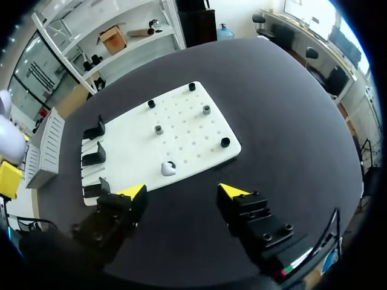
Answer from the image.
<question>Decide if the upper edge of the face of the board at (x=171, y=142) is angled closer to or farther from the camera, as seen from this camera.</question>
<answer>farther</answer>
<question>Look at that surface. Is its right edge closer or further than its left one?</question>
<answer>closer</answer>
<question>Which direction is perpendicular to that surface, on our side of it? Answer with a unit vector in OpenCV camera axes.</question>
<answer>x=-0.12, y=-0.37, z=-0.92</answer>
